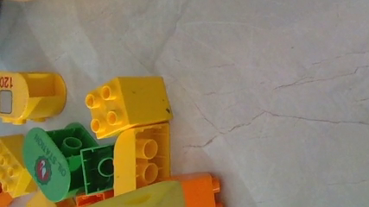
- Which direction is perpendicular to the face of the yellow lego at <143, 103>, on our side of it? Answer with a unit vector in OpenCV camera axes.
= (0.70, -0.31, -0.64)
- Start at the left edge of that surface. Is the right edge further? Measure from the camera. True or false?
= true
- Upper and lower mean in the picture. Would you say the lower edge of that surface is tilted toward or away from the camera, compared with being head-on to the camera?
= toward the camera
